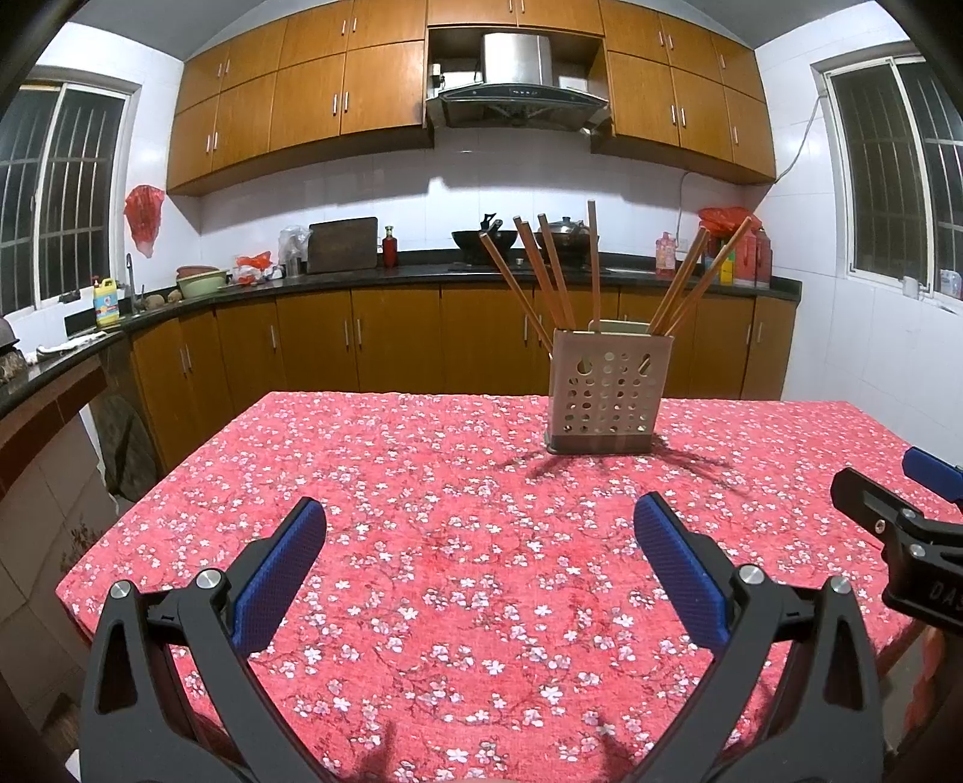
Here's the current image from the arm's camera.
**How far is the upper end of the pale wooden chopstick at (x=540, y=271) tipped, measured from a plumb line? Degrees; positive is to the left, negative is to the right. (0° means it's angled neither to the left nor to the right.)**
21

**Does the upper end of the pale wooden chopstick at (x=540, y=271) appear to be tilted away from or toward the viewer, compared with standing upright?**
Toward the viewer.

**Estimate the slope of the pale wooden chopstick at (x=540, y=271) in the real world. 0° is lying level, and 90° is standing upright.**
59 degrees.

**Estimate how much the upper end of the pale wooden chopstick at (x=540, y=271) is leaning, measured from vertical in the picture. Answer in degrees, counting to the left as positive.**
20

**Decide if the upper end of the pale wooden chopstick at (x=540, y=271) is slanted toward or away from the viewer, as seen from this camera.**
Toward the viewer.

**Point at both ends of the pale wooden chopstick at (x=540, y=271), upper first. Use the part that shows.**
(x=518, y=215) and (x=560, y=328)

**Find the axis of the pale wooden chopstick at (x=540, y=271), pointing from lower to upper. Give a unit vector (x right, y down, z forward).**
(-0.39, -0.68, -0.62)

